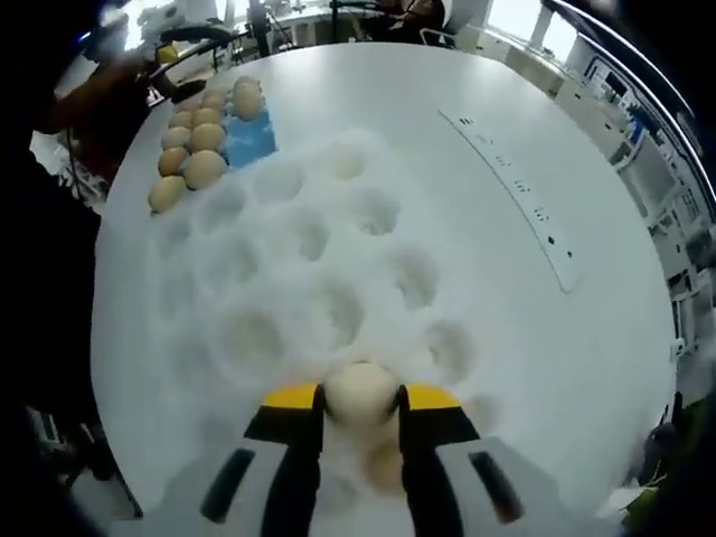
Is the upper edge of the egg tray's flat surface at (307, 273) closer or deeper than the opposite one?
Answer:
deeper
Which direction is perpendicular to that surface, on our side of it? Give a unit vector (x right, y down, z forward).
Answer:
[0.02, -0.36, -0.93]
